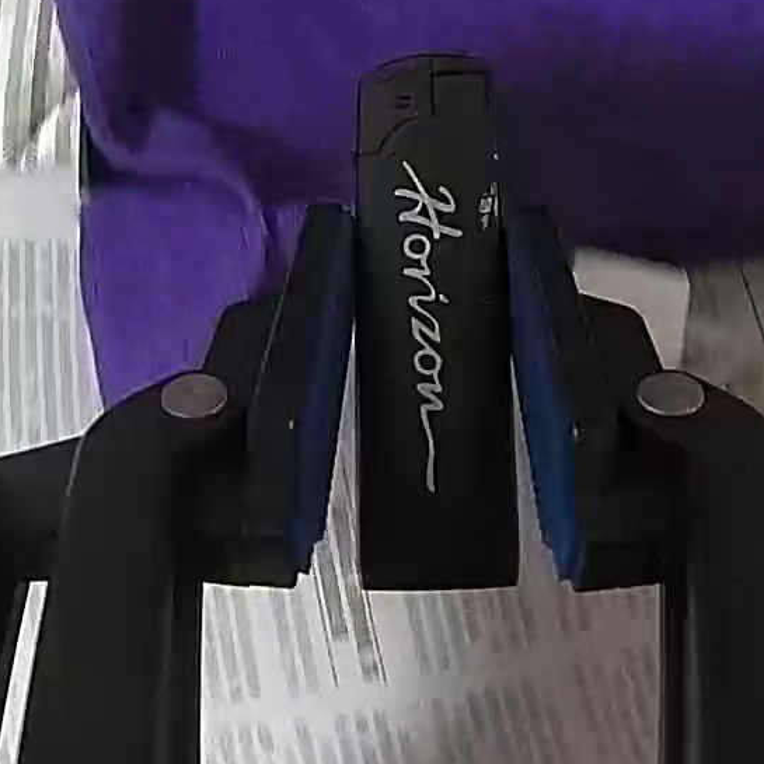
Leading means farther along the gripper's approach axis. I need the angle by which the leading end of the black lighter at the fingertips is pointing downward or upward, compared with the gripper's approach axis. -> Up by 43°.
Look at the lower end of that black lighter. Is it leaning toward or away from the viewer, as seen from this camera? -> Toward.
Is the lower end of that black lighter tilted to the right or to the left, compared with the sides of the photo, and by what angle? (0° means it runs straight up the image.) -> Right by 2°.
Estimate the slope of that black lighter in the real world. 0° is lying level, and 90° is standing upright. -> 5°.
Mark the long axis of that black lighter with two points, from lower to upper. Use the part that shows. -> (443, 588) and (424, 56)
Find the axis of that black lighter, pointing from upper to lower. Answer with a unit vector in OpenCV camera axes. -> x=0.01, y=0.99, z=-0.12
